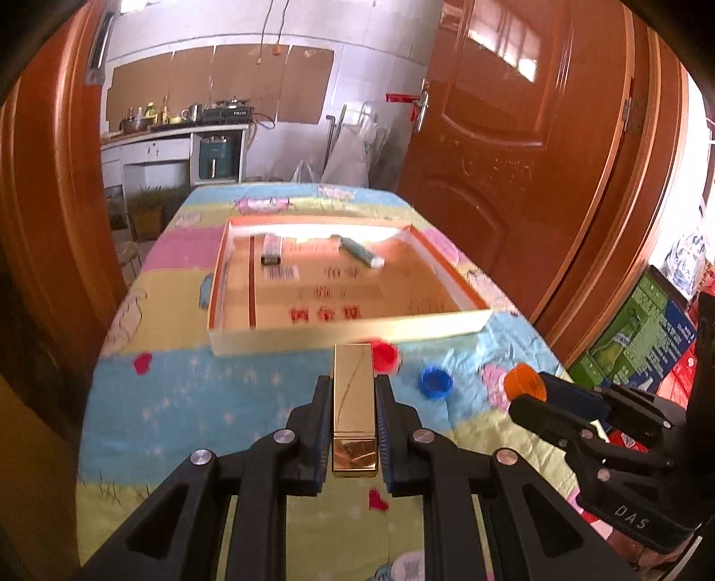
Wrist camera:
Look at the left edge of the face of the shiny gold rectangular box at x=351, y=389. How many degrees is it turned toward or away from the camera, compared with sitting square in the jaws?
0°.
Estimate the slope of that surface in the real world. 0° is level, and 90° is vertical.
13°.
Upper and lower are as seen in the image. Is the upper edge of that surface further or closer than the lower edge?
Further.
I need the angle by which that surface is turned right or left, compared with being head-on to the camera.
0°.
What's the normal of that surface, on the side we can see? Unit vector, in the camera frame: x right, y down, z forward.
[0.01, -0.72, -0.69]
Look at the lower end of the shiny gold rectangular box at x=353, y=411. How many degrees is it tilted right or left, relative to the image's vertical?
1° right.
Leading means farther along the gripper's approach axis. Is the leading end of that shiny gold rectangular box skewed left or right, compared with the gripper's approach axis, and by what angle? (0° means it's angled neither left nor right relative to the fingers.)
1° left.
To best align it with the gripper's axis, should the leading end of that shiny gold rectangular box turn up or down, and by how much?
Turn it 36° down.
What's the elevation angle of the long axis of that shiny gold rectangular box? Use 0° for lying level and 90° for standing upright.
9°.
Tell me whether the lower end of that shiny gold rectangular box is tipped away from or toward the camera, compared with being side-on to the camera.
Toward.
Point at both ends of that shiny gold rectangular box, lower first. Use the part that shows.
x=355, y=477 and x=352, y=343
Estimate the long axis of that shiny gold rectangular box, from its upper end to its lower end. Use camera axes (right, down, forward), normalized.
[0.02, 0.73, -0.68]
